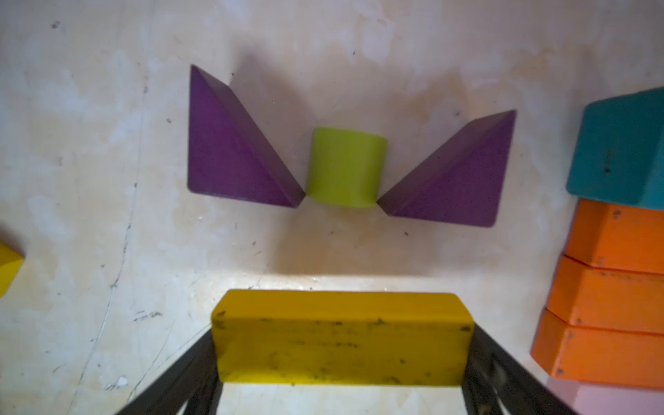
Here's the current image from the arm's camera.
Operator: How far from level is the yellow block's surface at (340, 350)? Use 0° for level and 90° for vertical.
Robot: 4 deg
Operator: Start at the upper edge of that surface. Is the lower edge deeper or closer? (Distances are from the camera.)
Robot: deeper
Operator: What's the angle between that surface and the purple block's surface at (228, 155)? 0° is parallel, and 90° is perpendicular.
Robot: 2 deg
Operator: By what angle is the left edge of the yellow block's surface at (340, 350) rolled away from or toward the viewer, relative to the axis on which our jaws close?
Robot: 1 deg toward
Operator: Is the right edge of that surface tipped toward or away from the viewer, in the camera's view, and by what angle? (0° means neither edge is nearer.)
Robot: 3 deg away
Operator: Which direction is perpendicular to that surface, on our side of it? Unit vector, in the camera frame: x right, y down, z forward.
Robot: (0.01, 0.23, -0.97)
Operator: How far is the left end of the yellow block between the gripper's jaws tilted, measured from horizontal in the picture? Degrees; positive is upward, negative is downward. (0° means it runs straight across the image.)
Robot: 0
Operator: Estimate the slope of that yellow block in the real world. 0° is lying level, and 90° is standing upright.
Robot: 0 deg
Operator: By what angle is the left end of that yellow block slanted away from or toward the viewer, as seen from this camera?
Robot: 3 deg toward
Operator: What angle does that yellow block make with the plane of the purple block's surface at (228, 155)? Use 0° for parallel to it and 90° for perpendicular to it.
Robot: 0 deg
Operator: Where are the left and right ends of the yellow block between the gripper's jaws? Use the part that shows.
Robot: (207, 340) and (477, 340)
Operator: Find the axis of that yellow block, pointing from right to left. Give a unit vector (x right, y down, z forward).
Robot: (-1.00, -0.01, -0.01)
